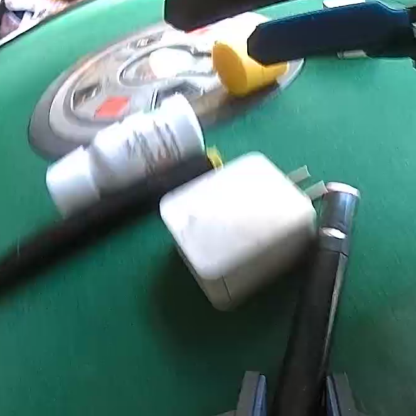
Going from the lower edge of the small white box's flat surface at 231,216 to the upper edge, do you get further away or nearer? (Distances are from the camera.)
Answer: further away
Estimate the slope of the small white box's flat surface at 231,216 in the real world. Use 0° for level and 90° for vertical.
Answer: 4 deg
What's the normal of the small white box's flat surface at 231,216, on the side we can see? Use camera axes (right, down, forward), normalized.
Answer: (-0.18, -0.62, -0.76)
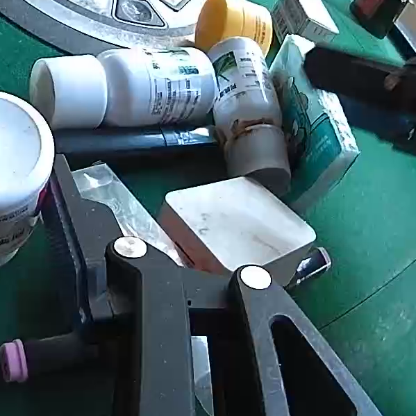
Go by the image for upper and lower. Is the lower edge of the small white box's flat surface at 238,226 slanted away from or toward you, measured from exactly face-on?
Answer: toward me
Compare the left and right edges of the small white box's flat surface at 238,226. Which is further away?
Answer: the right edge
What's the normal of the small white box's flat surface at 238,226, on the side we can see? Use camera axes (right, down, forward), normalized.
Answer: (0.29, -0.80, -0.53)
